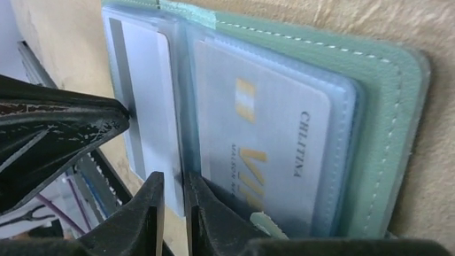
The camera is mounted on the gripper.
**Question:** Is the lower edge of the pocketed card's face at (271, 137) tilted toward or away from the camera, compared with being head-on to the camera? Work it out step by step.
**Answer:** Normal (right, down, forward): x=-0.80, y=0.28, z=-0.53
Result: away

